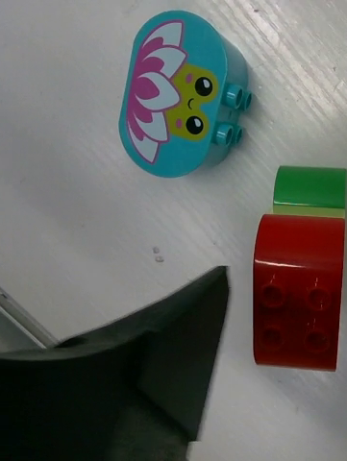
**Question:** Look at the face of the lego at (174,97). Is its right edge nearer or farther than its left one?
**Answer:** Nearer

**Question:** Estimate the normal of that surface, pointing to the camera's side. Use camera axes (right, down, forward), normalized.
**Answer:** [-0.41, 0.24, -0.88]

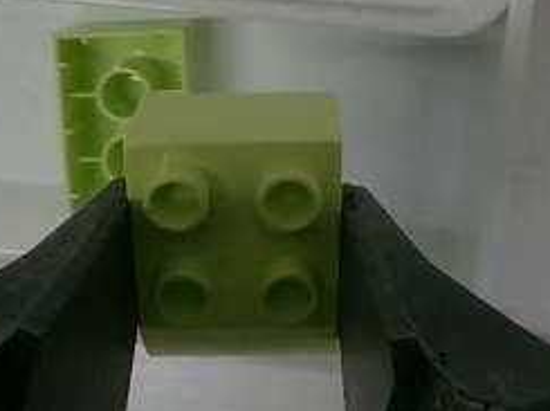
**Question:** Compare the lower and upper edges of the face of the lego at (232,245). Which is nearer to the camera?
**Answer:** Upper

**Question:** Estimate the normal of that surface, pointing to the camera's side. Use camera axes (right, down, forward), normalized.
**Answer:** [0.01, 0.41, -0.91]

